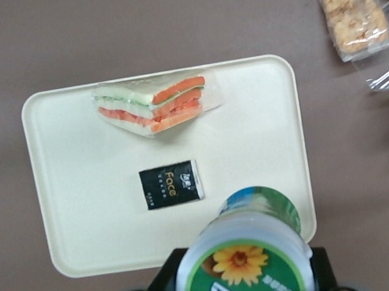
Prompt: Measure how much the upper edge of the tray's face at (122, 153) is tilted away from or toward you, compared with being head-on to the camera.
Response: 7° toward me.

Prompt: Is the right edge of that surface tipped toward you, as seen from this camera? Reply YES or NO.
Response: YES

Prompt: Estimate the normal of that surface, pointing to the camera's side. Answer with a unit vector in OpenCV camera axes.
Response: x=-0.25, y=0.08, z=-0.96

